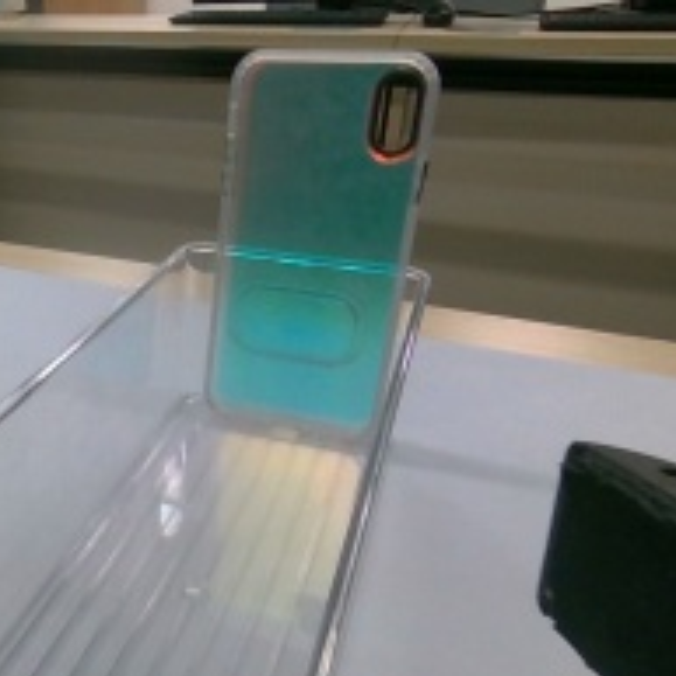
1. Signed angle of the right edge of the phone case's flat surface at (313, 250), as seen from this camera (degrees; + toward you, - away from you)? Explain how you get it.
Normal (right, down, forward): [-0.09, 0.33, -0.94]
Result: 7
